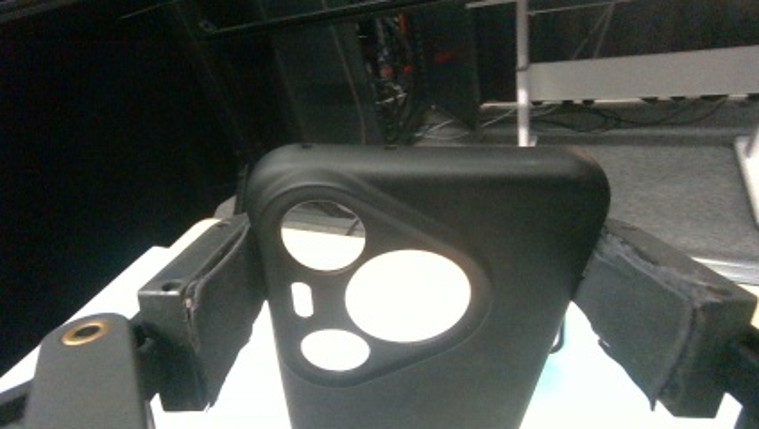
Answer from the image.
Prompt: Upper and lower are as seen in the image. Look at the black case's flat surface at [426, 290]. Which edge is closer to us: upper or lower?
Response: upper

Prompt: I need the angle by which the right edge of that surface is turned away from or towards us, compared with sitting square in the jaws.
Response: 1 degree towards

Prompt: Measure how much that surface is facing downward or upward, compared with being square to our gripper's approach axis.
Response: 4 degrees down

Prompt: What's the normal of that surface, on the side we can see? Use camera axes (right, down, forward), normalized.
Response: x=-0.01, y=0.38, z=-0.92

